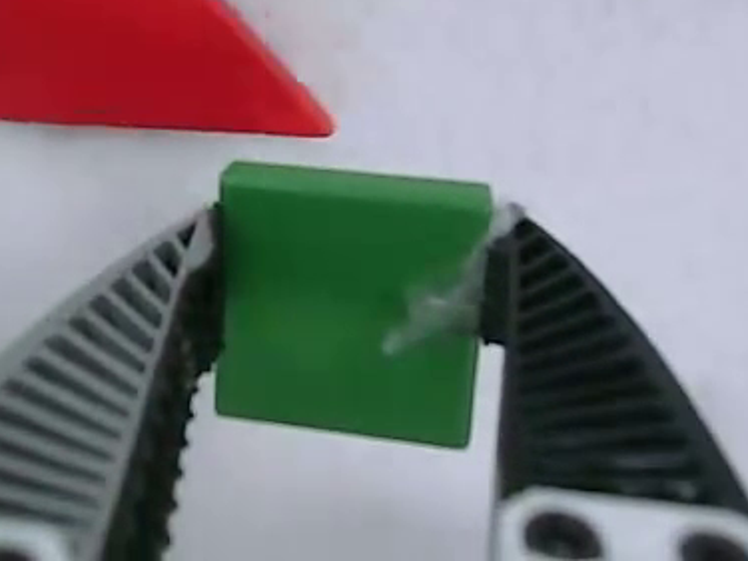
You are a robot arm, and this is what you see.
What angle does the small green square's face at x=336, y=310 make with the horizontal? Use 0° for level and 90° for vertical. 14 deg
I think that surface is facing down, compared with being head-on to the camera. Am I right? yes
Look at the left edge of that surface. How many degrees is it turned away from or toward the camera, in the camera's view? 6 deg away from the camera
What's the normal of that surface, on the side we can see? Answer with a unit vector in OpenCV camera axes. [-0.06, 0.47, -0.88]
